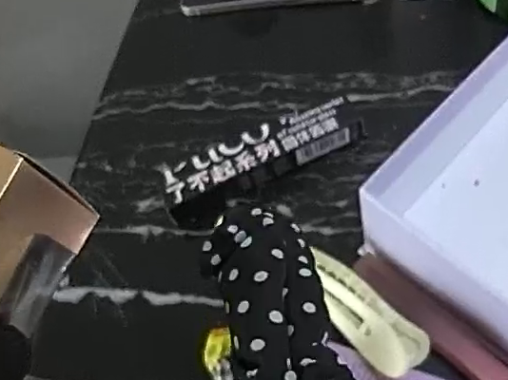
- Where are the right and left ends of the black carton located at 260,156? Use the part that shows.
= 357,113 and 164,200
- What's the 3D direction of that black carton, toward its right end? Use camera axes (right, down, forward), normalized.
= [0.91, -0.42, 0.05]
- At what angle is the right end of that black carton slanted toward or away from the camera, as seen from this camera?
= away from the camera by 5 deg
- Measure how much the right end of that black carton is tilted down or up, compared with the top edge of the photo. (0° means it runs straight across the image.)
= up by 24 deg
